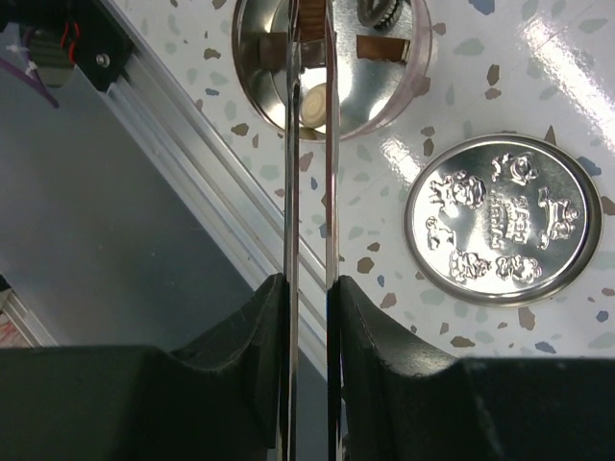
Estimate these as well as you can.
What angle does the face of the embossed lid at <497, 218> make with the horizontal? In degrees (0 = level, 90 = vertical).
1 degree
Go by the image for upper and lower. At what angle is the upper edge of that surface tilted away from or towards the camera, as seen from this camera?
towards the camera by 14 degrees
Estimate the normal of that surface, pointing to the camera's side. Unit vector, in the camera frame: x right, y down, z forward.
[-0.41, 0.27, -0.87]
